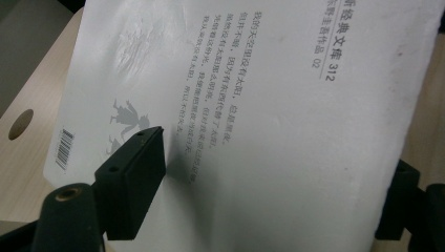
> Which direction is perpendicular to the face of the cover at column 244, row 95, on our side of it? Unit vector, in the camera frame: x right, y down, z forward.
(-0.56, -0.09, -0.83)
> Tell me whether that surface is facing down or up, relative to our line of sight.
Up
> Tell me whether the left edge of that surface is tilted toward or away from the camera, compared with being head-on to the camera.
Away
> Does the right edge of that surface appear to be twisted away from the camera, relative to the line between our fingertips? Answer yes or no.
No
